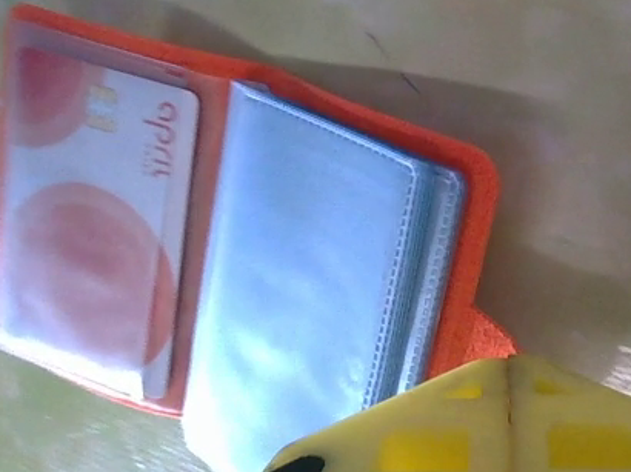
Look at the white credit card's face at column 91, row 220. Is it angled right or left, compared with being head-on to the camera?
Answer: left
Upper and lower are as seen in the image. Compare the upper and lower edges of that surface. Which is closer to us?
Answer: upper
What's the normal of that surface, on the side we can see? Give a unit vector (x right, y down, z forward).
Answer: [-0.50, 0.24, -0.83]
